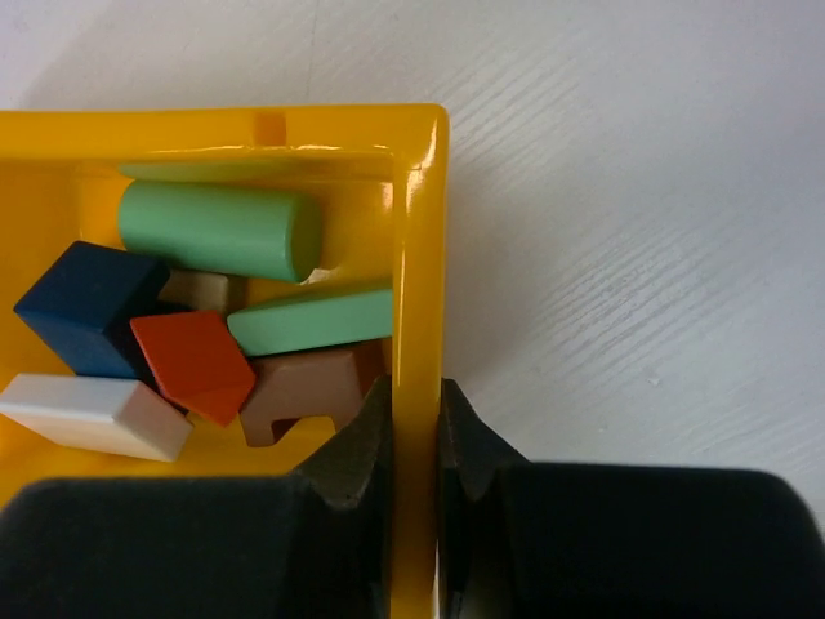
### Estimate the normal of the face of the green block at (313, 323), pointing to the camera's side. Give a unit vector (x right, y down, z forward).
(-0.10, 0.26, -0.96)

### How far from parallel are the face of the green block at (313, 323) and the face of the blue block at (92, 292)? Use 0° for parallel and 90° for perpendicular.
48°

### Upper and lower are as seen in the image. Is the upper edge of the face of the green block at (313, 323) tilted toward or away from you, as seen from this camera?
toward

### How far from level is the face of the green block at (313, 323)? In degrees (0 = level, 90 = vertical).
5°

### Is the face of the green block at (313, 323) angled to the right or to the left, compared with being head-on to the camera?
left

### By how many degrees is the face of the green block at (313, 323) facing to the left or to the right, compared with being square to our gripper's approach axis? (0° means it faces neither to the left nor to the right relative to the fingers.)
left by 5°

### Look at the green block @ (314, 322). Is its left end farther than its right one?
yes

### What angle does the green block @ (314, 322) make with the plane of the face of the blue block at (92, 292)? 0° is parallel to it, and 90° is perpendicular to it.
12°

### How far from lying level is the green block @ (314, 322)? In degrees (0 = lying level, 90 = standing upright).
4°

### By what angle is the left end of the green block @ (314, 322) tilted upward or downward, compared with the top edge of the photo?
down by 7°

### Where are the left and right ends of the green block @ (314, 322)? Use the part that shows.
(229, 333) and (394, 312)

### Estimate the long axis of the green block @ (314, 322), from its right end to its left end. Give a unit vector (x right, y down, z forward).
(-0.98, 0.13, 0.14)

